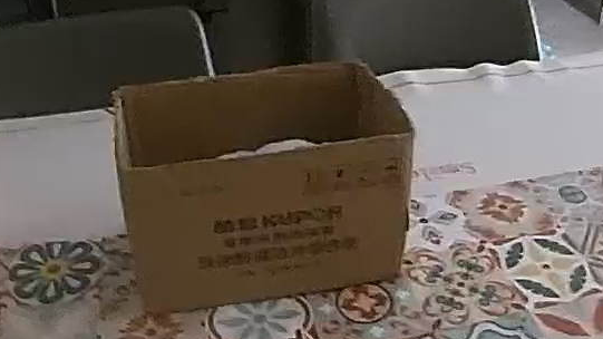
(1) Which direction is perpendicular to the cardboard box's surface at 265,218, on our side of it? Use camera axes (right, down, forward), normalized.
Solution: [0.21, 0.53, -0.82]
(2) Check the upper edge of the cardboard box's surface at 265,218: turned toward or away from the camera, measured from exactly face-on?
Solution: Toward.
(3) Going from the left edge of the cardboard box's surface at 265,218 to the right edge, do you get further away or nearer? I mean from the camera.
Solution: Further away.
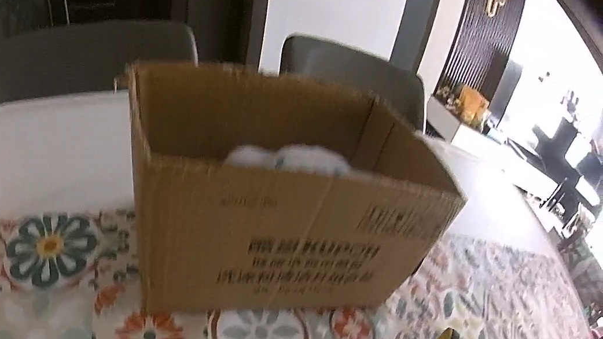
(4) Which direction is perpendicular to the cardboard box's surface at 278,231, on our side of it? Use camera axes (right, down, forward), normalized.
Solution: [0.30, 0.62, -0.72]
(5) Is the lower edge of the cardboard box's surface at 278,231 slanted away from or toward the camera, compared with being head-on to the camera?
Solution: Away.
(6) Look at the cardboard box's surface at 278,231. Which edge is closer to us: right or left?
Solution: Left.
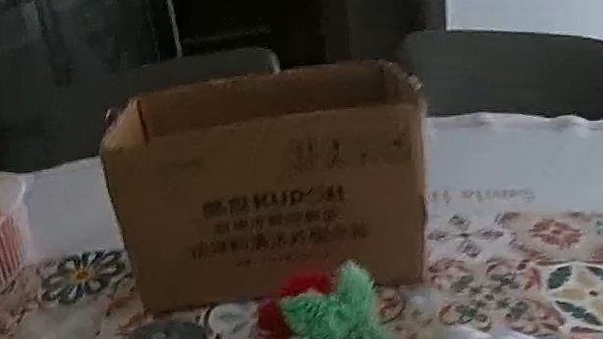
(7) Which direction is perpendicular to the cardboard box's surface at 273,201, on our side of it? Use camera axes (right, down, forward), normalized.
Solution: [0.01, 0.40, -0.92]
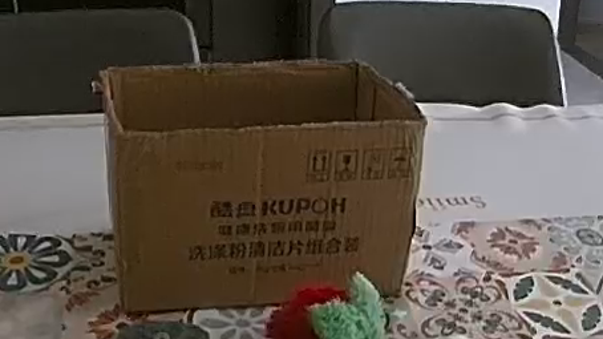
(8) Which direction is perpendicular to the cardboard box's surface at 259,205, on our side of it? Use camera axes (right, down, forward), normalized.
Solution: [0.21, 0.44, -0.87]
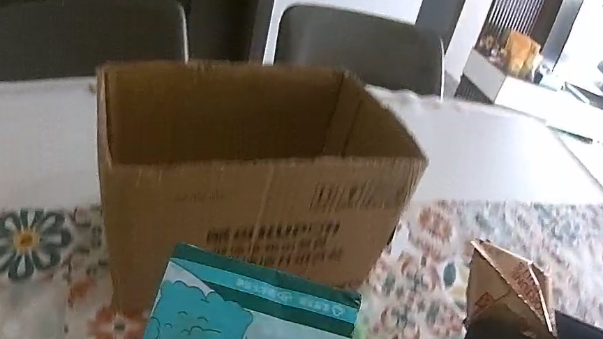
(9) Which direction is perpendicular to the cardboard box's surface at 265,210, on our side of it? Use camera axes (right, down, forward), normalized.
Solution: [0.30, 0.64, -0.71]
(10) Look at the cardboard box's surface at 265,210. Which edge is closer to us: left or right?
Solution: Left.
